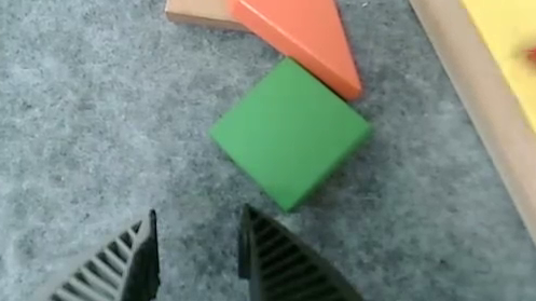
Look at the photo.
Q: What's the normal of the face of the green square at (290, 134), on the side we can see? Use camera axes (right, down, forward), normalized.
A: [0.05, -0.16, -0.99]
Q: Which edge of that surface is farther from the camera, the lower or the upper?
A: Upper
